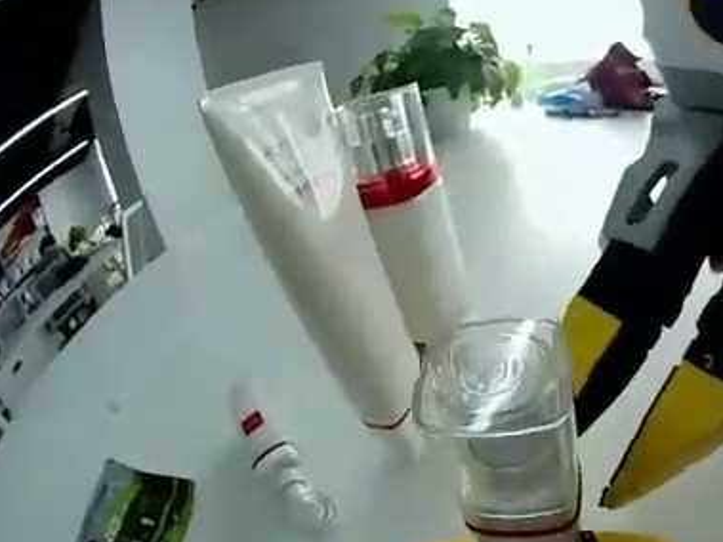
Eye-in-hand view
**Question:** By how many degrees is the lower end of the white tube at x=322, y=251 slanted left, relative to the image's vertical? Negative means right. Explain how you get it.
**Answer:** Ends: lower x=408, y=429; upper x=260, y=67
Result: -22

